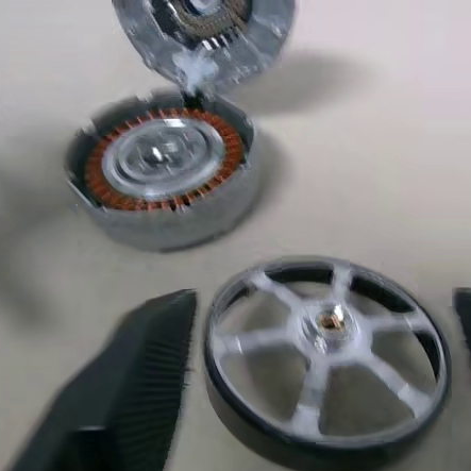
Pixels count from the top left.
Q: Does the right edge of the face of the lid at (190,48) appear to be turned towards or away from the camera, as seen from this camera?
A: Towards
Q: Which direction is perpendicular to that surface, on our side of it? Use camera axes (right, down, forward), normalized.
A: [-0.18, 0.33, -0.93]
